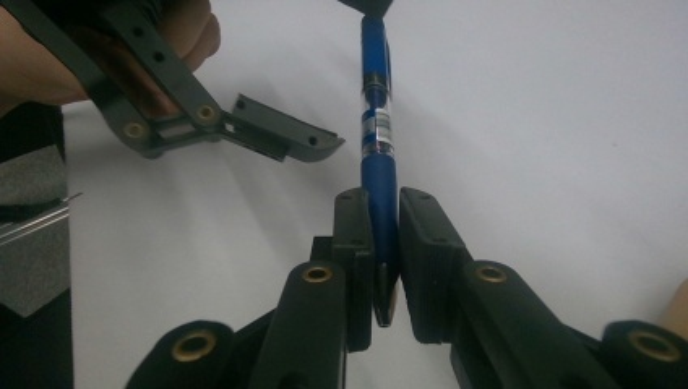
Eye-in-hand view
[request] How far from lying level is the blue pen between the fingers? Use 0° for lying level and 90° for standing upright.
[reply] 6°
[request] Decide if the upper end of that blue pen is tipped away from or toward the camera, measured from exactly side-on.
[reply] away
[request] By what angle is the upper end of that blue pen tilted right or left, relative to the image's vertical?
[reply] left by 3°
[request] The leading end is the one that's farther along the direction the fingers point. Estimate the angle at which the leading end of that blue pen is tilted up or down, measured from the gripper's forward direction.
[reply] up by 43°
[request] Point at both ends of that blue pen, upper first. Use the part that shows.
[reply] [371, 16] and [389, 326]
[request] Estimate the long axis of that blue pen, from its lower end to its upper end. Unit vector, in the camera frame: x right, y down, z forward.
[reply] [0.00, -0.87, 0.49]
